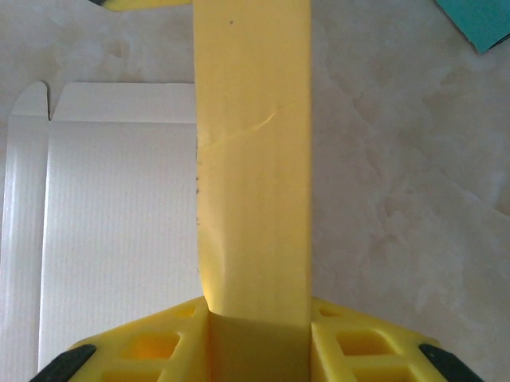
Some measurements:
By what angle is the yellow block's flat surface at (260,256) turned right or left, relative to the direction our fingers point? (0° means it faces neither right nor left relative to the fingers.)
7 degrees left.

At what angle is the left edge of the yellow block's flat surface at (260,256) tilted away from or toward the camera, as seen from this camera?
5 degrees away.

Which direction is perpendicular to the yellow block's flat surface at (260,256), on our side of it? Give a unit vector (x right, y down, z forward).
x=-0.11, y=-0.02, z=-0.99

